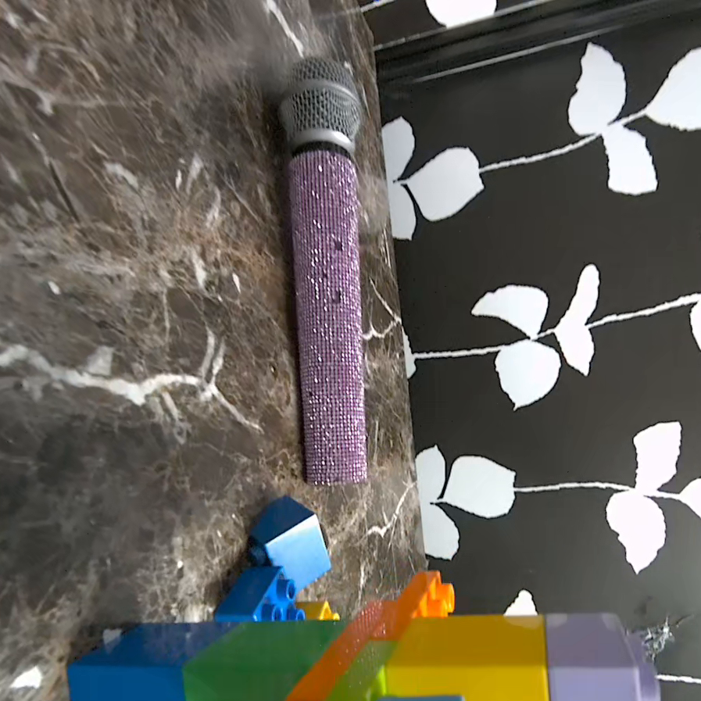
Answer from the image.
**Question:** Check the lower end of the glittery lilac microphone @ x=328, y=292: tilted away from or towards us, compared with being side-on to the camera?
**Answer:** towards us

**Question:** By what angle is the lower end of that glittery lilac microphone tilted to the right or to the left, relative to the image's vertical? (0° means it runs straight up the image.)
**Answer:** 3° to the right

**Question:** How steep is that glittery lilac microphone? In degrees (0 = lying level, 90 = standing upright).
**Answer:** 3°

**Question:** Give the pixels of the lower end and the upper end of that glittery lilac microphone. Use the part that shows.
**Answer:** x=337, y=483 and x=316, y=58

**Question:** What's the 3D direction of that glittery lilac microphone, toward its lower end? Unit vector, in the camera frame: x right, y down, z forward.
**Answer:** x=0.04, y=0.99, z=-0.17

